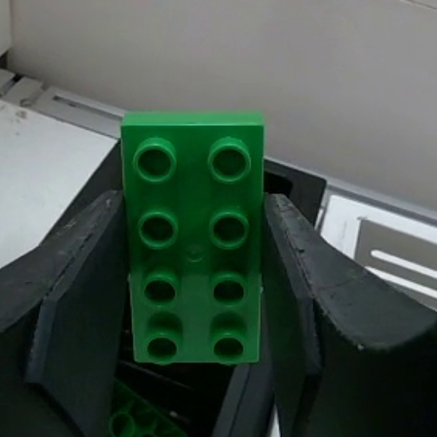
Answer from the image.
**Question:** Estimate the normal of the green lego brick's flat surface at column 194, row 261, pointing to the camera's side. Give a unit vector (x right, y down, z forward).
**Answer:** x=0.02, y=0.45, z=-0.89

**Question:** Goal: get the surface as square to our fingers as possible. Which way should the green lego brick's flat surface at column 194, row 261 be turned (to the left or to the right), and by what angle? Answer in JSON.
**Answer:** {"turn": "left", "degrees": 1}

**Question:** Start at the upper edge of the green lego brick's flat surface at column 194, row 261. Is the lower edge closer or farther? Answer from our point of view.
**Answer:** Farther.

